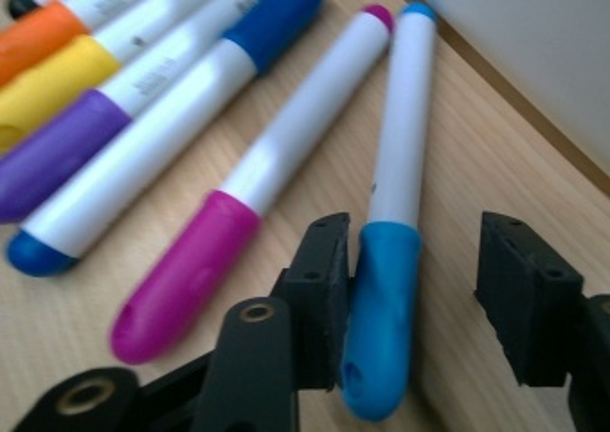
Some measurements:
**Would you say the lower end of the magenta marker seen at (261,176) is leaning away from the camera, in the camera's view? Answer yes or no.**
no

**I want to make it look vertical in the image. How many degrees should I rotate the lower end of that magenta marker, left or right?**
turn it 37° right

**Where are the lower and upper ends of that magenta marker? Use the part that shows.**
(124,361) and (386,10)

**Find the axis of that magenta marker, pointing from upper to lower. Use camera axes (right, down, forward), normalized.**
[-0.53, 0.81, -0.26]

